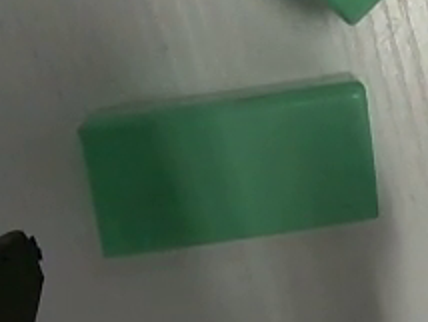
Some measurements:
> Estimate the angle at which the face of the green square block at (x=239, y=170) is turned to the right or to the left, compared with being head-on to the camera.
1° left
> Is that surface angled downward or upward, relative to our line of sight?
Down
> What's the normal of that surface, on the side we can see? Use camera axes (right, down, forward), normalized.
(-0.05, 0.31, -0.95)
